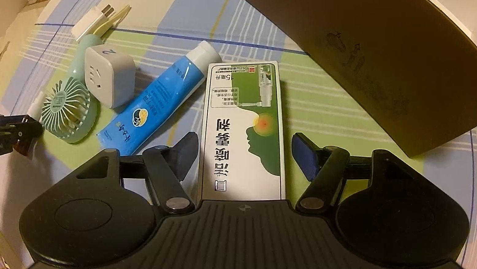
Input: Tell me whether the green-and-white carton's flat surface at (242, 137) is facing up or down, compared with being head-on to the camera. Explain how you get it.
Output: Normal (right, down, forward): x=-0.10, y=-0.32, z=-0.94
Result: up
